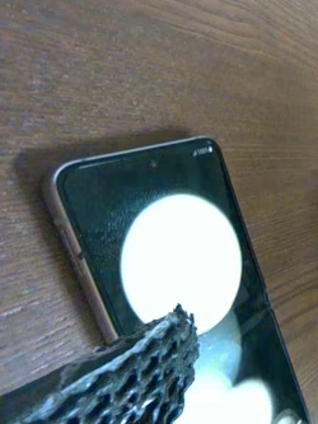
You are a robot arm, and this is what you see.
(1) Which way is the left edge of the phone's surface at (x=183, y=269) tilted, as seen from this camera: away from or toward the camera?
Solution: Toward the camera
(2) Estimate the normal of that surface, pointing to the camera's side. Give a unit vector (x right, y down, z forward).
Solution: [0.60, -0.13, -0.79]
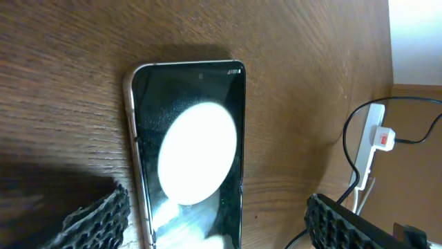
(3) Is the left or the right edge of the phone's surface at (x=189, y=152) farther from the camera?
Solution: The right edge
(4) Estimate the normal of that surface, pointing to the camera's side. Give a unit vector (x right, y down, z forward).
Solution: [0.70, 0.19, -0.69]
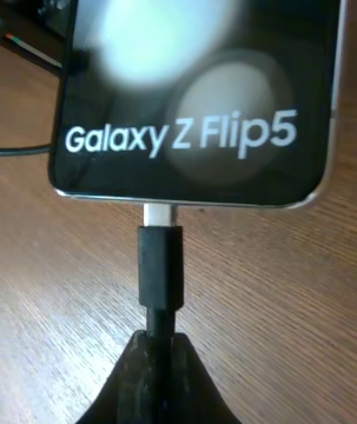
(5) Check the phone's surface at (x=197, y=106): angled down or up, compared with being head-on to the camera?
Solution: Up
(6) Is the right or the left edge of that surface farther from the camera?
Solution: The left edge
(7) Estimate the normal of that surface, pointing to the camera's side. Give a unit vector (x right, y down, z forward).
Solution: [-0.40, -0.10, -0.91]
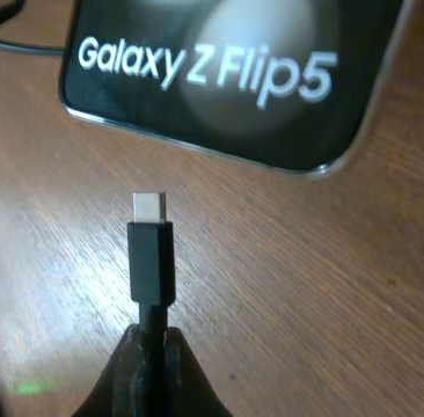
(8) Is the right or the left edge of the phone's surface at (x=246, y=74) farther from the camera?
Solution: The left edge
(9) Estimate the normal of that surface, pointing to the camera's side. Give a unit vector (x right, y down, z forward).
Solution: [-0.41, -0.03, -0.91]
